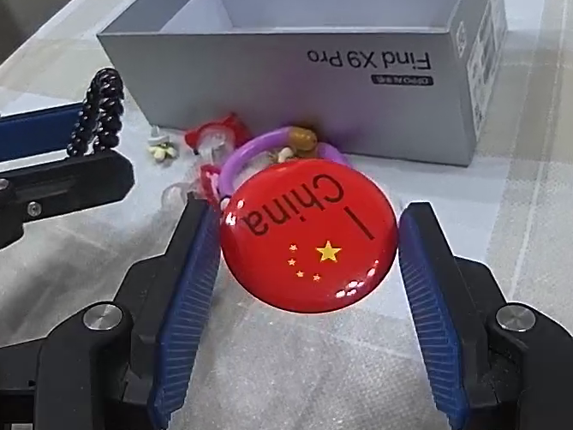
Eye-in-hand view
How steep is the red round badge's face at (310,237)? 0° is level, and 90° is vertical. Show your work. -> Normal (right, down, forward): x=-0.02, y=-0.44, z=-0.90
Up: x=-0.32, y=-0.60, z=-0.73
Result: 22°.
